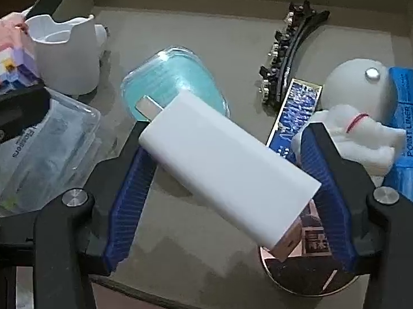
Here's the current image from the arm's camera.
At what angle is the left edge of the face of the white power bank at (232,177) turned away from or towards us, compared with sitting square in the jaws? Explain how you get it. Normal (right, down, forward): (-0.20, -0.20, -0.96)
Line between the fingertips: (1.00, 0.01, -0.05)
Result: away from us by 8°
